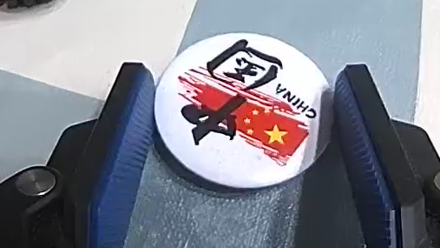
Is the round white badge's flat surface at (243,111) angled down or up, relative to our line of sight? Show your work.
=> Normal (right, down, forward): x=-0.01, y=-0.40, z=-0.92
Result: Up.
